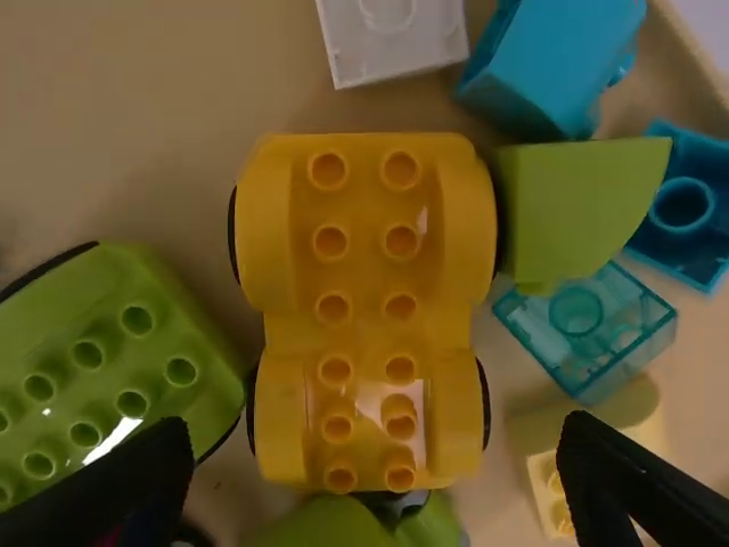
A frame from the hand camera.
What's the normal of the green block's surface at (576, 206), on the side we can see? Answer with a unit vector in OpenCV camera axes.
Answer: x=0.00, y=0.22, z=-0.97
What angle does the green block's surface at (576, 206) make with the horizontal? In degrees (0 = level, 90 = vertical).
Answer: 2°
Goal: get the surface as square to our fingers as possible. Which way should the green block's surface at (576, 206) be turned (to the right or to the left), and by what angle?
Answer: Turn it left by 1°
